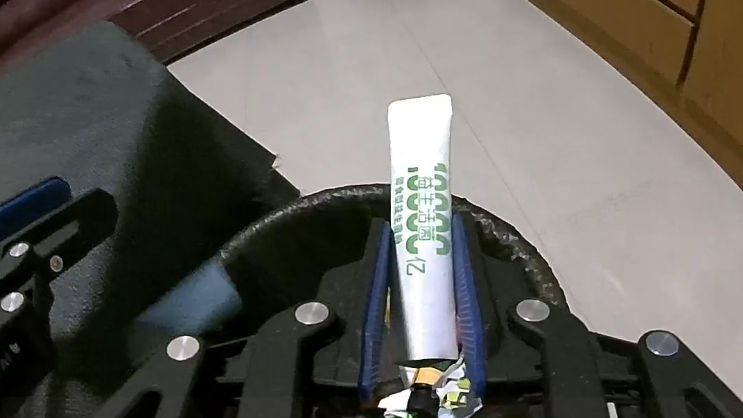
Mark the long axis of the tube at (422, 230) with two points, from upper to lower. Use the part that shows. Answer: (415, 95) and (430, 364)
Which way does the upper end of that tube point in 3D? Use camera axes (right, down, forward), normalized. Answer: x=0.02, y=-0.87, z=0.49
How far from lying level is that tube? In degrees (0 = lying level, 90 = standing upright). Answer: 8°
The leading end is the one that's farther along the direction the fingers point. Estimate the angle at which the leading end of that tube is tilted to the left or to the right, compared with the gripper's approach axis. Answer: To the left by 3°
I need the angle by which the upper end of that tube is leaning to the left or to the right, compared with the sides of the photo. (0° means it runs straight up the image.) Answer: To the left by 3°
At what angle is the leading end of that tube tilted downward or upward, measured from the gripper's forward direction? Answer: Upward by 35°
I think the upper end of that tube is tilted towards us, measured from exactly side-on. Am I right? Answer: No
